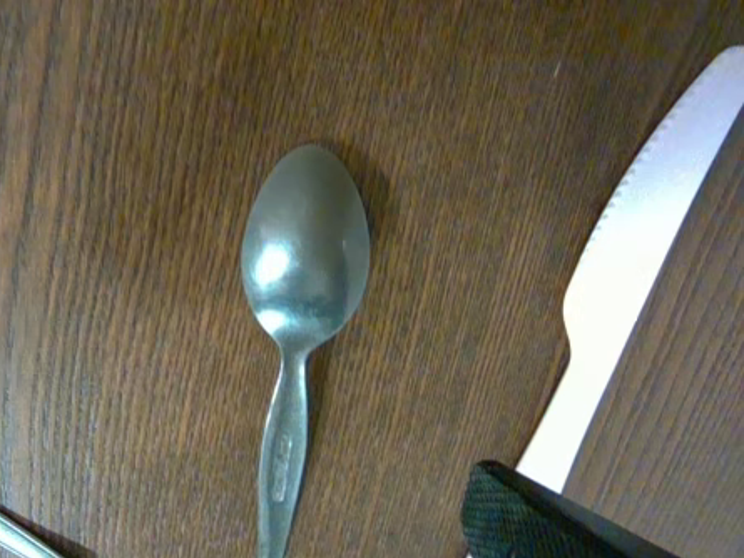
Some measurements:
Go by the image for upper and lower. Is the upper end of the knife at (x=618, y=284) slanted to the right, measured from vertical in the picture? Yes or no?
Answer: yes
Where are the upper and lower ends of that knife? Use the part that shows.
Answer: (x=720, y=47) and (x=535, y=482)
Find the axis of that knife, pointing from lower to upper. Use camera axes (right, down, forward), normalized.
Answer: [0.25, -0.95, -0.20]
